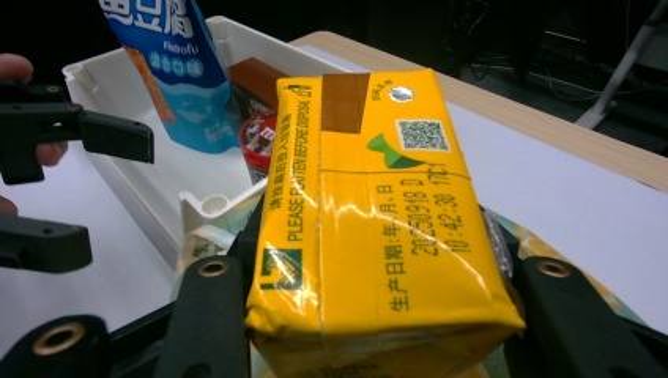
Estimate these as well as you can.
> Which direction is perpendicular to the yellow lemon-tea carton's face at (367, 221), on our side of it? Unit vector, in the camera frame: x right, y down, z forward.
[-0.05, -0.60, -0.80]
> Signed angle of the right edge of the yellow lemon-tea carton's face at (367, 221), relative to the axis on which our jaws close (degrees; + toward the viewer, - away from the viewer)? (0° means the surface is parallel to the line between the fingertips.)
3
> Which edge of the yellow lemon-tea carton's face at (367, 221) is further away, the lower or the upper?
the upper edge
